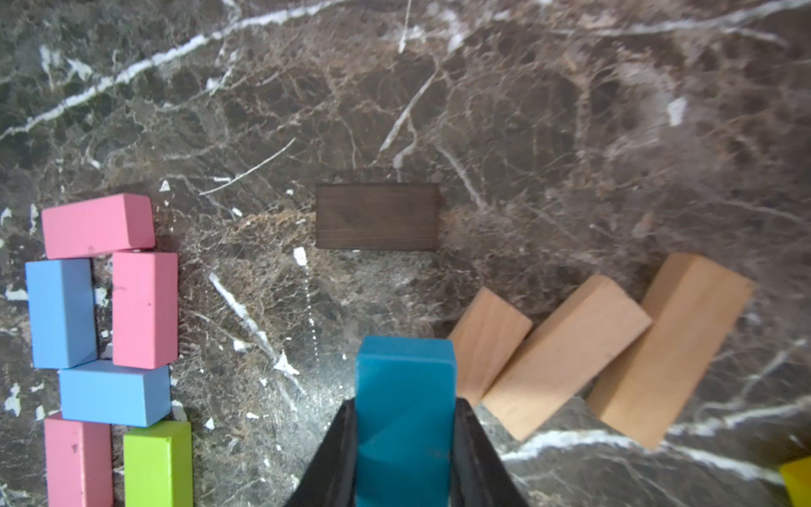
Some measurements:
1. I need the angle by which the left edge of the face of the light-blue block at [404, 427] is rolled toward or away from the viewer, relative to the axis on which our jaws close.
away from the viewer by 3 deg
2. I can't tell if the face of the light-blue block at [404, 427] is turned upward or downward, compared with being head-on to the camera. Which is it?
downward
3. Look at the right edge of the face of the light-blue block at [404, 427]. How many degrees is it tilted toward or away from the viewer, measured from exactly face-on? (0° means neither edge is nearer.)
toward the viewer by 4 deg
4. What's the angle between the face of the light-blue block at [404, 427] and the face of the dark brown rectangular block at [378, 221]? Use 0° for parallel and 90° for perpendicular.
7 deg
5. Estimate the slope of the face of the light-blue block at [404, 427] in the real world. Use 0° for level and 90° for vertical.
7 deg
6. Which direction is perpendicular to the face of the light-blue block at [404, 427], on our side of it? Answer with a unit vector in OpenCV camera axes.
[-0.05, 0.09, -1.00]
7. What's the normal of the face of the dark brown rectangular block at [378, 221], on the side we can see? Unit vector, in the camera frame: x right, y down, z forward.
[-0.15, 0.03, -0.99]
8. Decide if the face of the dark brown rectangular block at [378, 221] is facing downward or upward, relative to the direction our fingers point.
upward
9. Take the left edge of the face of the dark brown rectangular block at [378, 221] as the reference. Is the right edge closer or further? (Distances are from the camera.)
closer
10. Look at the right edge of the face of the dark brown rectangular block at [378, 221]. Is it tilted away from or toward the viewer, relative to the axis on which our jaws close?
toward the viewer
